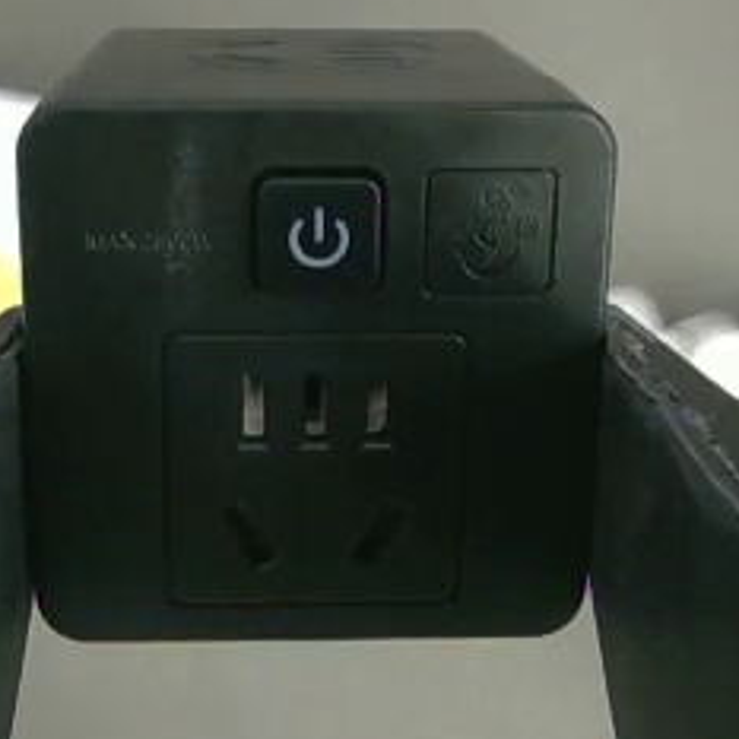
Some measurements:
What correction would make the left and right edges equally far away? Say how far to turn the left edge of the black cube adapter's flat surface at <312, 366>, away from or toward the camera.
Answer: Turn it away from the camera by 3°.
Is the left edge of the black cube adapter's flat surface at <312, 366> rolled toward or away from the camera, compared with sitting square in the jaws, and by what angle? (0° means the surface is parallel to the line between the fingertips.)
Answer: Toward by 3°.
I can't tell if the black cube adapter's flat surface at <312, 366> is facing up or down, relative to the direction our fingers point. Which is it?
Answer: Up.
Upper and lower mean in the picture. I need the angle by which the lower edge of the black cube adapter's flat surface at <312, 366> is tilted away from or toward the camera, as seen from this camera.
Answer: Away by 17°.
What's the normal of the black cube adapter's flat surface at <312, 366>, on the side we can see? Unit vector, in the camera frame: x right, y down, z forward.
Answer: x=0.09, y=0.29, z=-0.95
